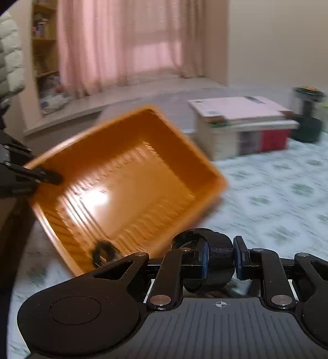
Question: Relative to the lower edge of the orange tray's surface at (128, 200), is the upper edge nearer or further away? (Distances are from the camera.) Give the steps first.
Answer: Normal (right, down, forward): x=0.23, y=-0.49, z=-0.84
Result: further away

